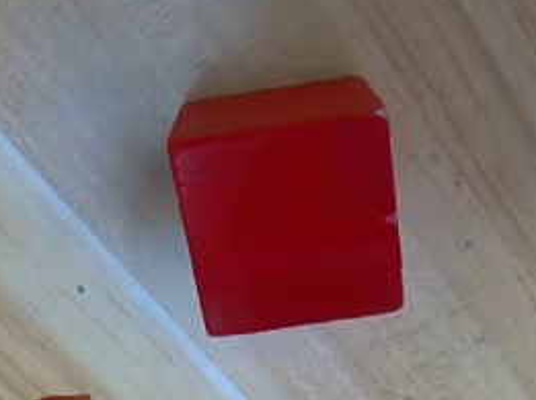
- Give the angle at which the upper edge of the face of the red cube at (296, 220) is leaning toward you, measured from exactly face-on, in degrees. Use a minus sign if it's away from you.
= 18
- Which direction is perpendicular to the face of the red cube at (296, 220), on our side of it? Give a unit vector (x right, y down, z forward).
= [0.00, 0.29, -0.96]
